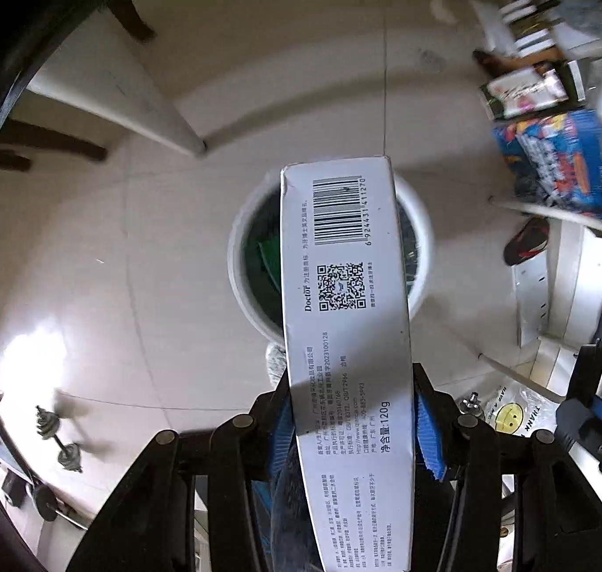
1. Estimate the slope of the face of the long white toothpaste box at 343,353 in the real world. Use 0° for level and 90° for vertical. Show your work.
Normal (right, down, forward): [-0.21, -0.14, -0.97]
Up: [0.06, 0.23, -0.97]
Result: 27 degrees
